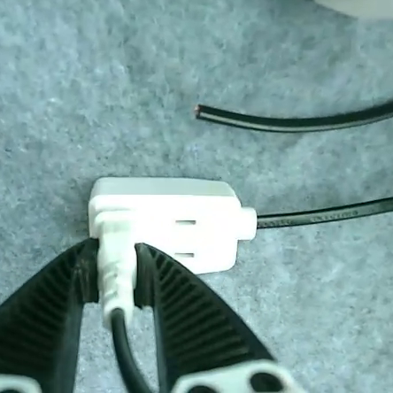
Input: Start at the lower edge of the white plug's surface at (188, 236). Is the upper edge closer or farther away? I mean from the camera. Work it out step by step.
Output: Normal (right, down, forward): [0.19, 0.45, -0.87]
Result: closer
